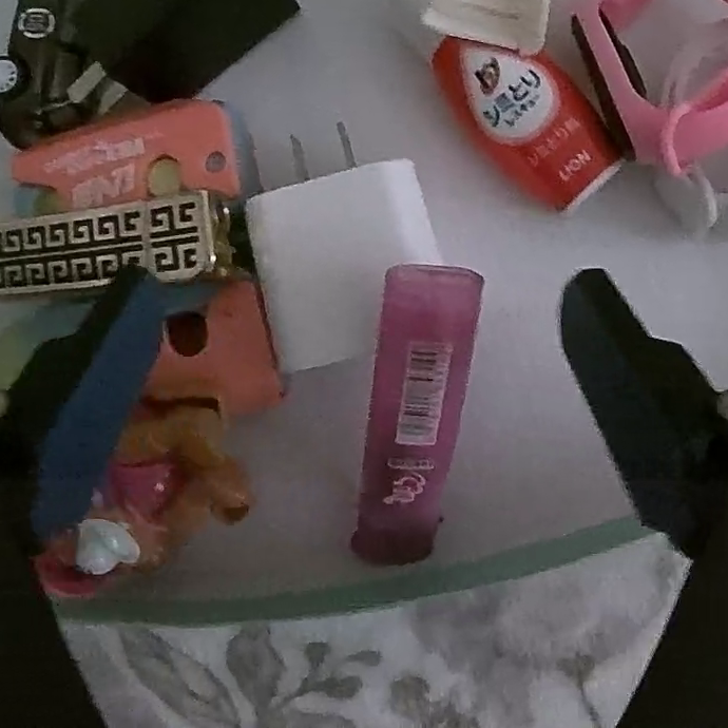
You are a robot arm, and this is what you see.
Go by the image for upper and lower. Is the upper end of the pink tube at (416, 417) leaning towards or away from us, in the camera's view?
Towards us
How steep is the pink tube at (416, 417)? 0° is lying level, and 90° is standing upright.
27 degrees
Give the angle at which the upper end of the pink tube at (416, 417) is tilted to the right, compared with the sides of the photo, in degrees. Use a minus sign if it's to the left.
10
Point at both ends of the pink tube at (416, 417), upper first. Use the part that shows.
(442, 264) and (386, 567)
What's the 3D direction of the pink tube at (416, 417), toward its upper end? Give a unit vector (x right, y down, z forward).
[0.10, -0.84, -0.53]
